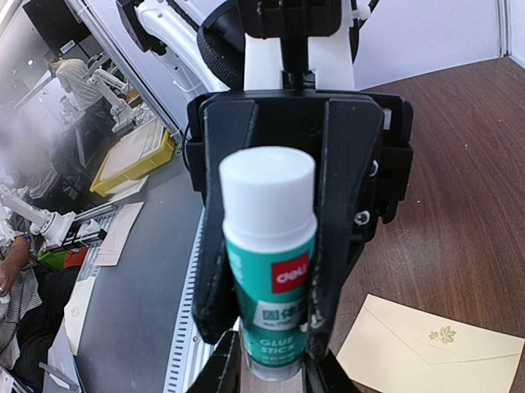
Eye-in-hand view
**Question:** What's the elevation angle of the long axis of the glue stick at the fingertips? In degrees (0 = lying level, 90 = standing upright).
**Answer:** 59°

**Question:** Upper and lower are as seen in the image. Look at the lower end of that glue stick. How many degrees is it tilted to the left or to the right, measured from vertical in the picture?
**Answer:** 4° to the right

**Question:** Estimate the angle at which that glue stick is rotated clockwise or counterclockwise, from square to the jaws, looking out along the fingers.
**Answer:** 2° counterclockwise

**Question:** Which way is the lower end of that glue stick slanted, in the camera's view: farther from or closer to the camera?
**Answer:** farther from the camera

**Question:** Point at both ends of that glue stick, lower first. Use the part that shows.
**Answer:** (278, 381) and (261, 147)

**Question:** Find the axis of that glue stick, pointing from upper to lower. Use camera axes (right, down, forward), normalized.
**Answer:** (0.07, 0.90, 0.42)

